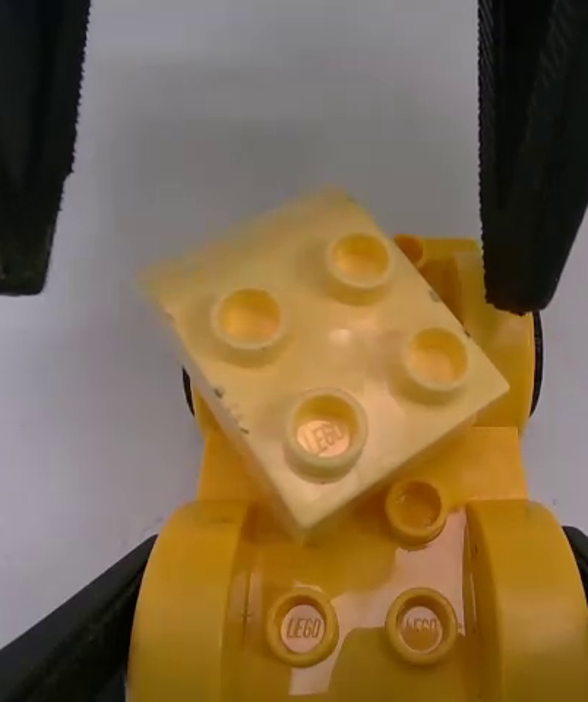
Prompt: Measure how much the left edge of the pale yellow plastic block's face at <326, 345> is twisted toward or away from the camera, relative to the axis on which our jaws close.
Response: 3 deg toward.

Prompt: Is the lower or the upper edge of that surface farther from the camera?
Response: Upper.

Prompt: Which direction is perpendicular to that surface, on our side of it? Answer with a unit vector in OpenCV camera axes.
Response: x=-0.06, y=-0.43, z=-0.90

